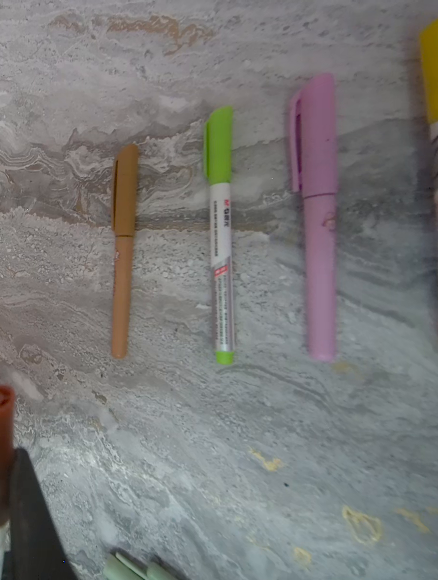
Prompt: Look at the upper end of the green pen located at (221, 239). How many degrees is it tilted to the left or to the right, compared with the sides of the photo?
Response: Left by 2°.

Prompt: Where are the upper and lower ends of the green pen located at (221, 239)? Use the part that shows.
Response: (216, 109) and (224, 364)

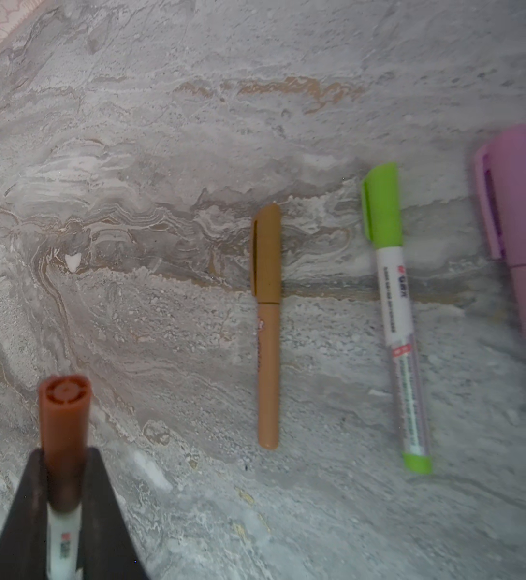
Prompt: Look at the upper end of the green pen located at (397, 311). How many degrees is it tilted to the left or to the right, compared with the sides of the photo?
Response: Left by 8°.

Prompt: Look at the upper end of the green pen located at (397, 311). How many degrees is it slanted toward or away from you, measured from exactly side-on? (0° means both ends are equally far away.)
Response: Away by 5°.

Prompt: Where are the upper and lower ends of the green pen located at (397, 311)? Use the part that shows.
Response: (377, 166) and (419, 473)

